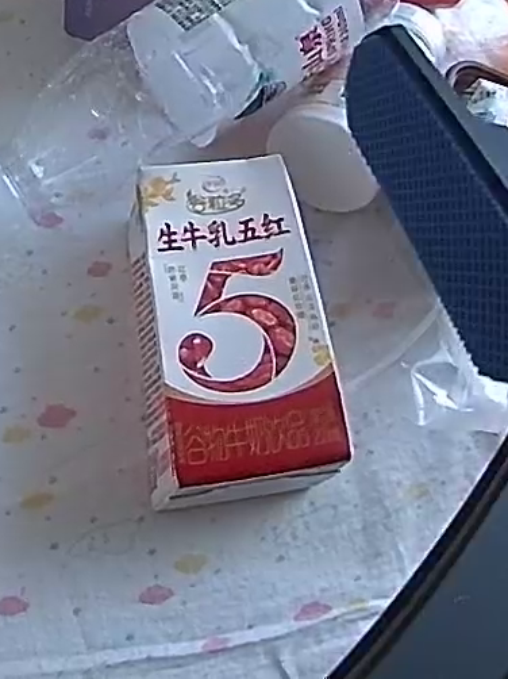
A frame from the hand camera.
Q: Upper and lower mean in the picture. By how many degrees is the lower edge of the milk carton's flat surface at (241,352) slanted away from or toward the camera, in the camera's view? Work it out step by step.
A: Normal (right, down, forward): x=0.21, y=-0.41, z=-0.89
Result: 24 deg toward the camera
